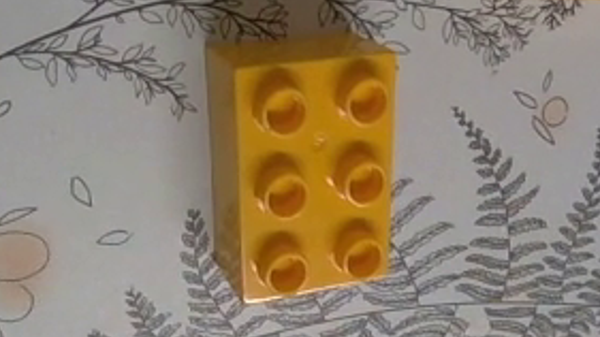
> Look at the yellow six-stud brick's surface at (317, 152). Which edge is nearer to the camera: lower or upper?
Upper
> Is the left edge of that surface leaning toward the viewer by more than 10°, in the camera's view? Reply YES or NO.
YES
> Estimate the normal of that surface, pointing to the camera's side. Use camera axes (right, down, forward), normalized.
(0.35, 0.33, -0.88)
